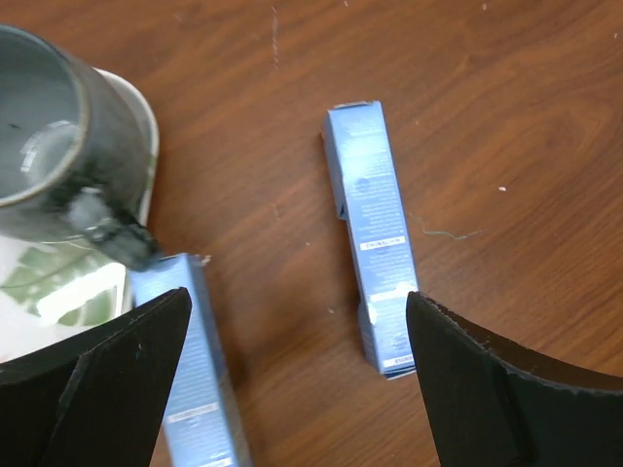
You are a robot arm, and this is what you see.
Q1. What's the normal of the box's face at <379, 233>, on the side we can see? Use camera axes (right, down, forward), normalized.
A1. [0.07, -0.10, -0.99]

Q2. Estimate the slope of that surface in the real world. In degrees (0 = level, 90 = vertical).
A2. 1 degree

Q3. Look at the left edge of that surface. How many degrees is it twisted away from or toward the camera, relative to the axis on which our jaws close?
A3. 4 degrees toward

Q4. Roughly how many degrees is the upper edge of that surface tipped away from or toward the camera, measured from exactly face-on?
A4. 6 degrees away

